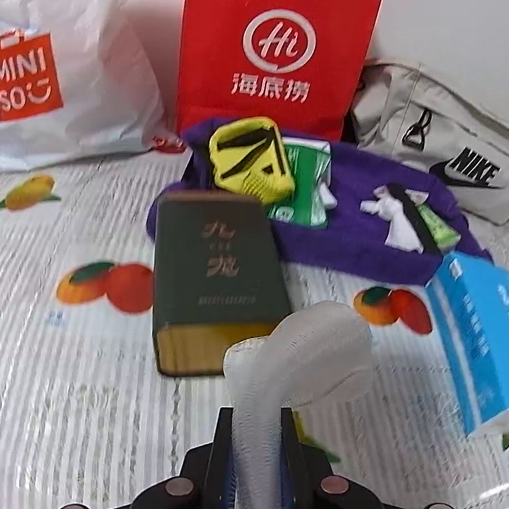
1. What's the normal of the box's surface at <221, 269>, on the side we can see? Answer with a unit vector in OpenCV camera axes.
[0.16, -0.71, -0.69]
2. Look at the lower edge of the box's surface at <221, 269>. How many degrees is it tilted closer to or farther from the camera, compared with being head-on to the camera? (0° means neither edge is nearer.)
43° closer
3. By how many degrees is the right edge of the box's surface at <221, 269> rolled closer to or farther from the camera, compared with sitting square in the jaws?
8° farther
